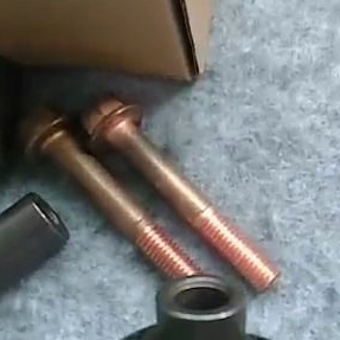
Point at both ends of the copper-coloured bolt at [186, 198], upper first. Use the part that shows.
[94, 105] and [272, 284]
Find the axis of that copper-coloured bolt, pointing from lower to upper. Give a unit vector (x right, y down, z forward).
x=-0.68, y=-0.69, z=0.25
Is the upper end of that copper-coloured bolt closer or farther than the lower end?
farther
